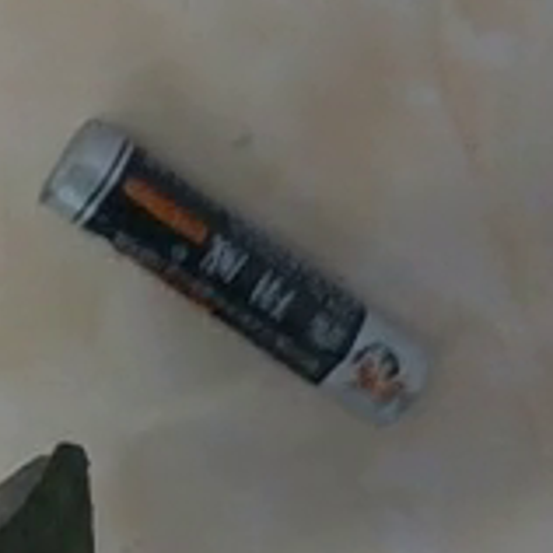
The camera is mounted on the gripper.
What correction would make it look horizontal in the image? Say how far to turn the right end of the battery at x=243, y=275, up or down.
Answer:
Turn it 36 deg up
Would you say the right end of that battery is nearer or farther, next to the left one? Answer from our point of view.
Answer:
Farther
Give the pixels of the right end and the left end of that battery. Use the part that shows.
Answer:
x=417, y=400 and x=65, y=148
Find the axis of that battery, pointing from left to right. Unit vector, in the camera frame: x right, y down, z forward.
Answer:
(0.76, 0.55, 0.34)
